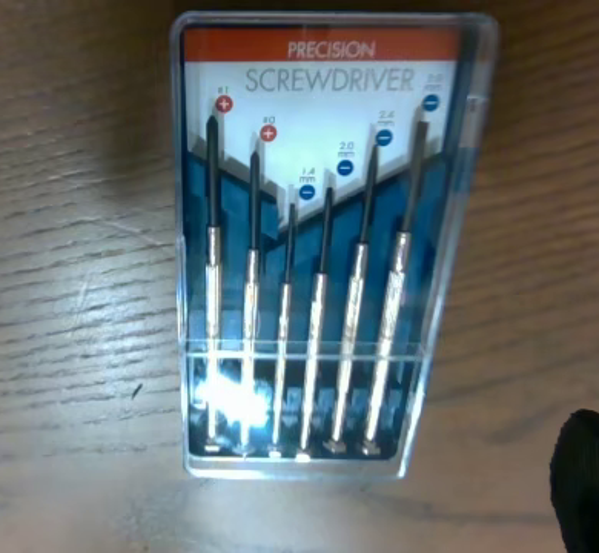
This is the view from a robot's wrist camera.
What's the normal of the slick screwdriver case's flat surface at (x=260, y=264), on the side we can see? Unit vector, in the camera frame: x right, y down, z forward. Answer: x=0.13, y=0.35, z=-0.93
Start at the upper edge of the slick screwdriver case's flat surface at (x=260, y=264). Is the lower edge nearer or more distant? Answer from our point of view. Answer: more distant
